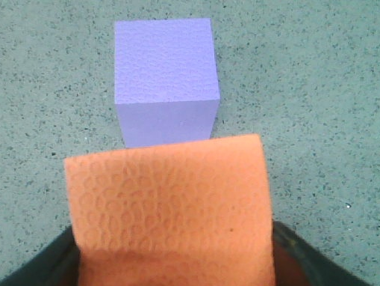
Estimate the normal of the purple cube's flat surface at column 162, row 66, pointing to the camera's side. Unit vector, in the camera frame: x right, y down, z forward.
(0.05, -0.44, -0.90)
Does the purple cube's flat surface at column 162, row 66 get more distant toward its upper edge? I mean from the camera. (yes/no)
yes
